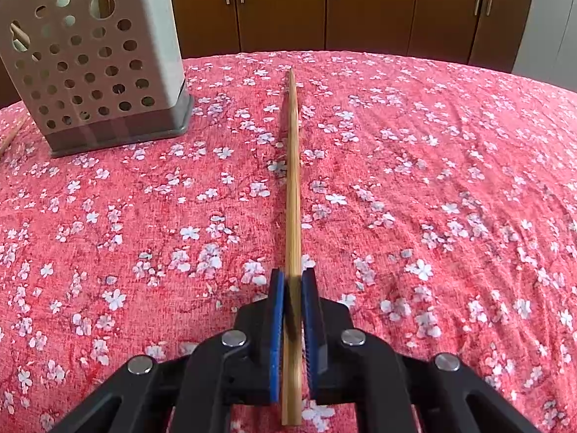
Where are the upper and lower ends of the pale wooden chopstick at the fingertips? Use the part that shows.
(293, 68) and (293, 425)
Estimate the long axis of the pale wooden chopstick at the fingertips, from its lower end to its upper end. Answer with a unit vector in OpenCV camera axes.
x=0.01, y=-0.79, z=0.61
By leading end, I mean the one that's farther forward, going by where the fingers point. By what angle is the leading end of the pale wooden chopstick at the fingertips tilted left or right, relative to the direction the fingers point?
0°
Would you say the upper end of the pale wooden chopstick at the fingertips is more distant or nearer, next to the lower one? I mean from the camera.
more distant
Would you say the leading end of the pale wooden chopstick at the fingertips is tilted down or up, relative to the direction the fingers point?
up
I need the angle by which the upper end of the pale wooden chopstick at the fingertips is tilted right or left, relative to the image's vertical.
0°
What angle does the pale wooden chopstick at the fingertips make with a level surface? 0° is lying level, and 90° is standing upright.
0°
